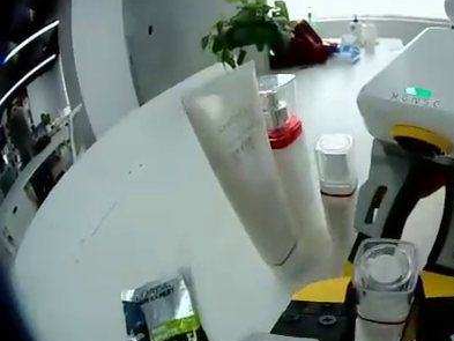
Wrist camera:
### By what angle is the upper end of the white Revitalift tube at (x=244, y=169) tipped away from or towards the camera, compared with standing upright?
away by 4°

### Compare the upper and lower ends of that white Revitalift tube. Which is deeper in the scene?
lower

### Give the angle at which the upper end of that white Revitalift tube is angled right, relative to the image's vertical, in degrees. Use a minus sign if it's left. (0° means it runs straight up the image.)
-20

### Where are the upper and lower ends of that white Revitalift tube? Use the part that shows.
(x=216, y=71) and (x=286, y=262)

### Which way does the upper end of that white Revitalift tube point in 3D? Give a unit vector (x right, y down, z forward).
[-0.35, -0.82, -0.46]

